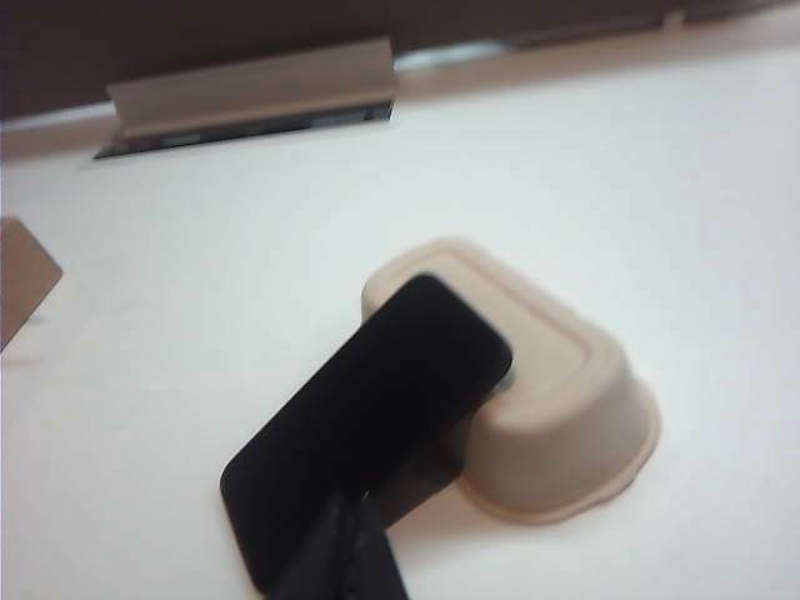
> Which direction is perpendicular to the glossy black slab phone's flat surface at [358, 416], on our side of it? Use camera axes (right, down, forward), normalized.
(-0.51, -0.46, -0.73)
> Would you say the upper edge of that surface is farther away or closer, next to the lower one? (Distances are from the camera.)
farther away
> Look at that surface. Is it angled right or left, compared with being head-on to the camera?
left
